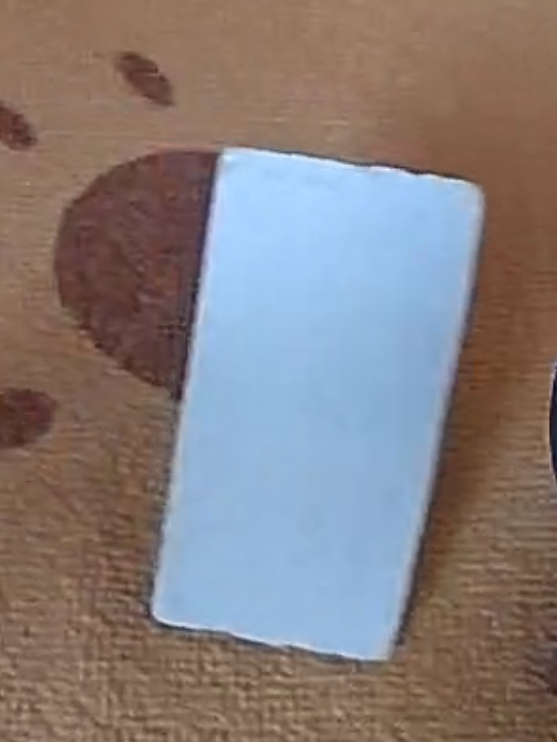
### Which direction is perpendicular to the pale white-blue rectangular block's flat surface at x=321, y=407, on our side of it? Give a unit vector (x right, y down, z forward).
[-0.09, 0.25, -0.96]

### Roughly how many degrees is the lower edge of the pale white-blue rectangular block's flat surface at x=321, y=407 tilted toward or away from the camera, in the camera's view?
Away by 16 degrees.

